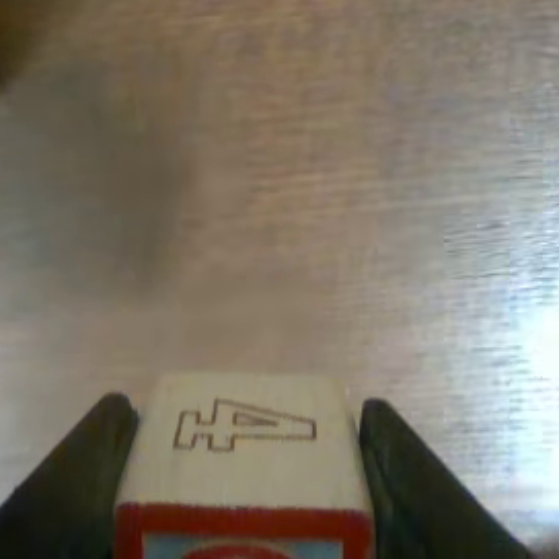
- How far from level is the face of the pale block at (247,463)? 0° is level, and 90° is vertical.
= 89°.
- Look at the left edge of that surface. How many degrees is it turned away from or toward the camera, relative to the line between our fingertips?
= 1° toward the camera.
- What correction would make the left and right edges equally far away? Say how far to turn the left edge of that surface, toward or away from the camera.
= Turn it 2° away from the camera.
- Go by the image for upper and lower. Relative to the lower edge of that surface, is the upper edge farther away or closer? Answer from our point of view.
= Farther away.
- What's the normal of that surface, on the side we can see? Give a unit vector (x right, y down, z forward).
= x=0.04, y=-0.89, z=-0.45
